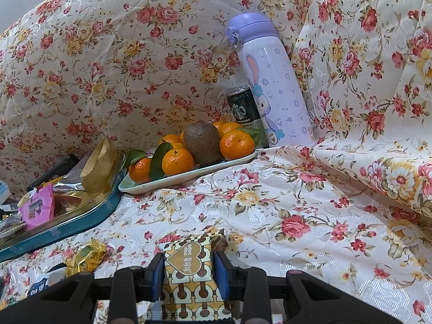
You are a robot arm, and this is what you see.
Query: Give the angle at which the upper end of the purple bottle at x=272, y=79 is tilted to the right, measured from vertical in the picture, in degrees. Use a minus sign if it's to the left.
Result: -19
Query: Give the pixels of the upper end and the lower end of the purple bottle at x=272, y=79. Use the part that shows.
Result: x=245, y=12 and x=292, y=149
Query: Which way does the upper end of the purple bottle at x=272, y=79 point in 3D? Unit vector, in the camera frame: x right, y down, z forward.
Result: [-0.29, -0.94, -0.17]
